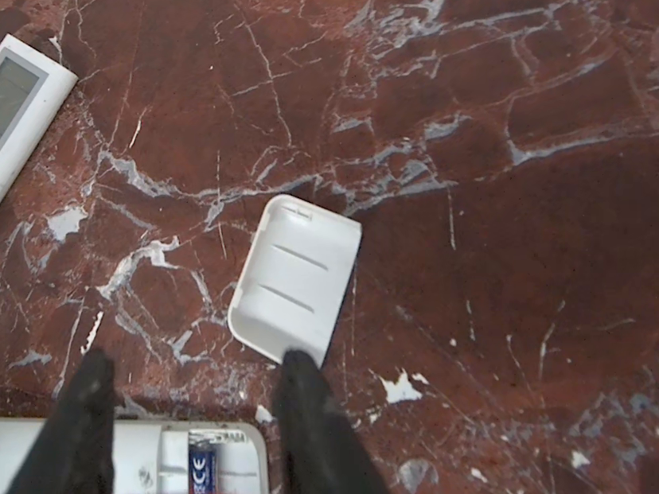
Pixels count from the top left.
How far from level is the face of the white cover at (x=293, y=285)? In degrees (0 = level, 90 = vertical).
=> 13°
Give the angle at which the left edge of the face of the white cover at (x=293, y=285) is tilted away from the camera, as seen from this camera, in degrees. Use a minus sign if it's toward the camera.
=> 0
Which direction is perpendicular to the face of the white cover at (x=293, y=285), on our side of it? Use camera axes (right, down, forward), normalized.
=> (0.06, -0.01, -1.00)
